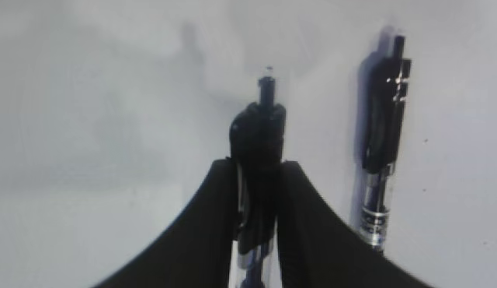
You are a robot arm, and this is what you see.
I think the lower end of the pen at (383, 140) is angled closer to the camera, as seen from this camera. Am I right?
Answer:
No
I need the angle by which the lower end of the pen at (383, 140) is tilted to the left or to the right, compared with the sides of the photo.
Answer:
To the left by 6 degrees
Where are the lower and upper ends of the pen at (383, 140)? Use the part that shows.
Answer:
(372, 250) and (394, 35)
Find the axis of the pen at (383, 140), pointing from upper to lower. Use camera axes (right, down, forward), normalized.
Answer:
[-0.03, 0.94, 0.33]
